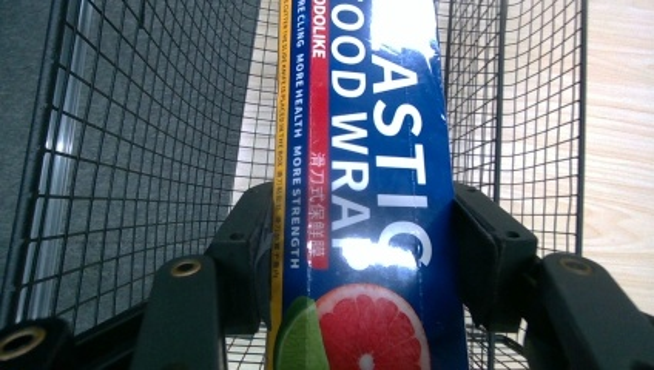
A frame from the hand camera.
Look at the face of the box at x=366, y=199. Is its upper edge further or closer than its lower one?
Further.
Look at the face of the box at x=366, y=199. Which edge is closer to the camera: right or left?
Left.
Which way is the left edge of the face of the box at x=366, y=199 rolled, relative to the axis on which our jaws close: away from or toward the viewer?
Toward.
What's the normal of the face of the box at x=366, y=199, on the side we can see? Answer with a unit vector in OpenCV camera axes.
x=0.17, y=-0.24, z=-0.96
